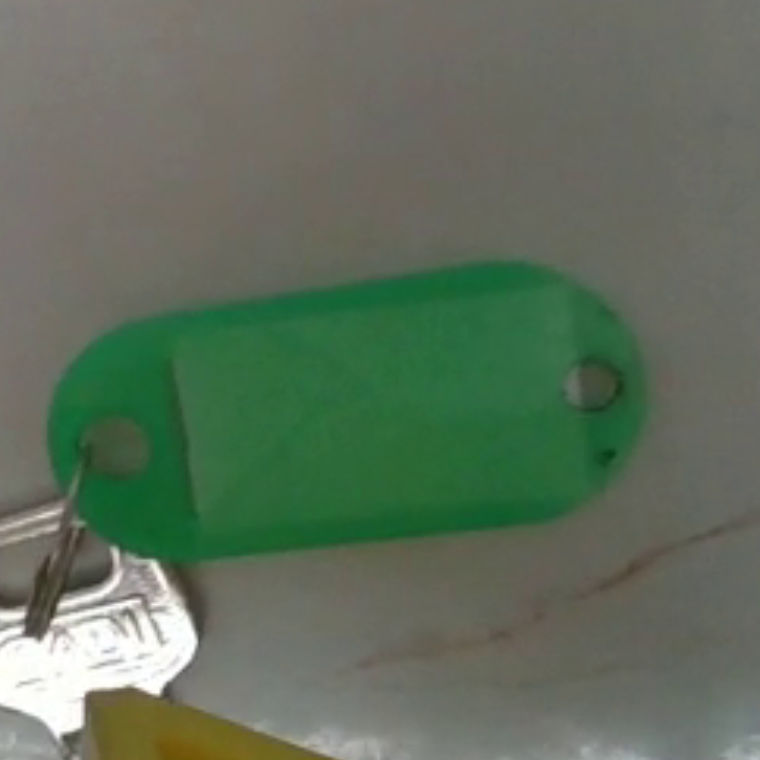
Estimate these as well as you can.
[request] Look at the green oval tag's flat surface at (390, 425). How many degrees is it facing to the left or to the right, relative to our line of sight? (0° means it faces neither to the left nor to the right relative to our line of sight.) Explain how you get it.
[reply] Normal (right, down, forward): x=-0.02, y=0.21, z=-0.98
Result: to the left by 1°
